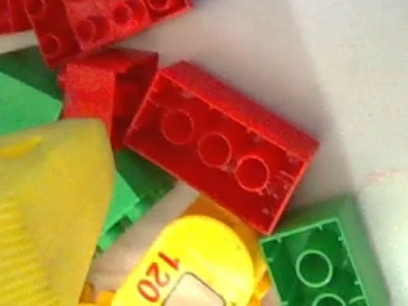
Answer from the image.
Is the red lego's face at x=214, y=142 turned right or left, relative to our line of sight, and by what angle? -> 20° left.
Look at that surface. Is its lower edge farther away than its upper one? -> Yes.
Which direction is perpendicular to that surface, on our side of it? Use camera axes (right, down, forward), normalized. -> [-0.34, 0.28, -0.90]
